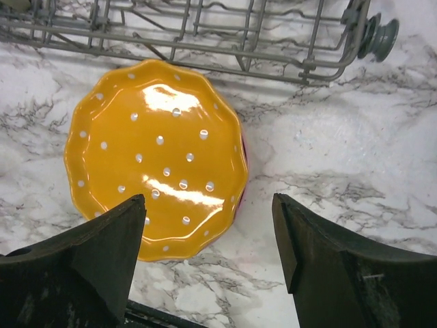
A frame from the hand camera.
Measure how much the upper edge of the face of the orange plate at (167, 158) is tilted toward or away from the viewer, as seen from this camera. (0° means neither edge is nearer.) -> toward the viewer by 3°
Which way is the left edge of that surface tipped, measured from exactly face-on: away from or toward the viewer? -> away from the viewer
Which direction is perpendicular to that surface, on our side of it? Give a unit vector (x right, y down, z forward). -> [-0.26, 0.07, -0.96]
